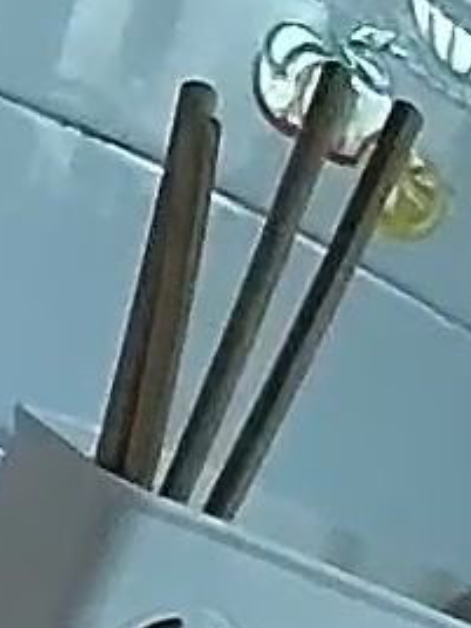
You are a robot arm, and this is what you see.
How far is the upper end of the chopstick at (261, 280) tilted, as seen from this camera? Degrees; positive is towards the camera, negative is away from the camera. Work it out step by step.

Ends: upper (341, 62); lower (171, 498)
Axis, lower to upper (right, down, forward): x=0.40, y=-0.91, z=-0.10
Result: 4

